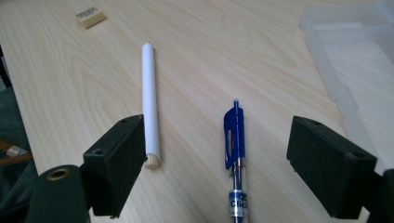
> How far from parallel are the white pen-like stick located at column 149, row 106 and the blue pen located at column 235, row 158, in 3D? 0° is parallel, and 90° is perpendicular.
13 degrees.
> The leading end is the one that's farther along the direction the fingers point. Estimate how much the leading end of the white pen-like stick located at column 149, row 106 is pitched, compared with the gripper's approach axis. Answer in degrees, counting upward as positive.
36
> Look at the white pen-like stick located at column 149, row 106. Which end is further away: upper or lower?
Upper.
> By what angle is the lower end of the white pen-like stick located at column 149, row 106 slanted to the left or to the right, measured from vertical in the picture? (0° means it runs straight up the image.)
Right by 3 degrees.
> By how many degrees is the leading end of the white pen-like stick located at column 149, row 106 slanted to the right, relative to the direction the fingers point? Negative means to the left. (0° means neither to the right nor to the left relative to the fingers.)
-12
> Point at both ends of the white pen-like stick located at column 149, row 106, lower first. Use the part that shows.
column 153, row 169 and column 146, row 43
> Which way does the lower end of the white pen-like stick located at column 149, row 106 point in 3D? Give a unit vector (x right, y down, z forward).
(0.18, 0.80, -0.58)
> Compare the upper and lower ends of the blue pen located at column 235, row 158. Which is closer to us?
Lower.
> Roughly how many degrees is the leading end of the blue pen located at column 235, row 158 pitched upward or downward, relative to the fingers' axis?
Up by 40 degrees.
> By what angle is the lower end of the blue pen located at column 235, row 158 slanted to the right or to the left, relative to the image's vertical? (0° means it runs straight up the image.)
Right by 3 degrees.
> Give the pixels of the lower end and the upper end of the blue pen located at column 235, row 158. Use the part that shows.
column 238, row 222 and column 232, row 100
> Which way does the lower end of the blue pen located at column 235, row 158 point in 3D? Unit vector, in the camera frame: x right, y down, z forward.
(-0.05, 0.84, -0.54)
